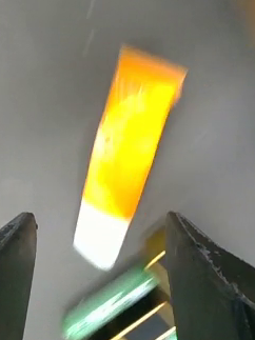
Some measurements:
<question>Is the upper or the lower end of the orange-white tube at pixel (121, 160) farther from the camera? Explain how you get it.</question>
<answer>Ends: lower (89, 265); upper (154, 54)
Axis, upper to lower (right, down, forward): [-0.28, 0.89, 0.36]
Result: lower</answer>
